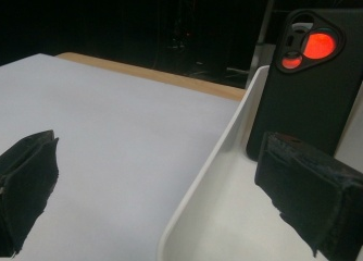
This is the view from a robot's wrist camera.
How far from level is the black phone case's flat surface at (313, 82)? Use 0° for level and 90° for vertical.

66°.

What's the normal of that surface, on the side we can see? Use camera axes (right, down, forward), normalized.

(-0.33, 0.11, -0.94)

